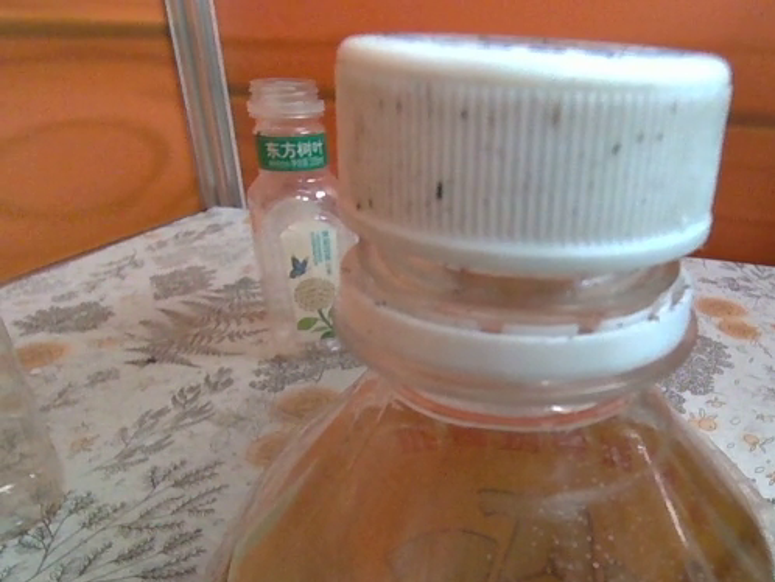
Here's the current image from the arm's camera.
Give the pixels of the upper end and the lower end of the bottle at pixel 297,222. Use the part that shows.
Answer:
292,78 and 302,353
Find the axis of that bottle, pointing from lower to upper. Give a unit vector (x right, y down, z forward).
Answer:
[0.02, -0.97, -0.23]
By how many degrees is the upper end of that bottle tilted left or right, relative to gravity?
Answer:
Right by 5 degrees.
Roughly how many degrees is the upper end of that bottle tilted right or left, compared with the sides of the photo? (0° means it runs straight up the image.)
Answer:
Left by 2 degrees.
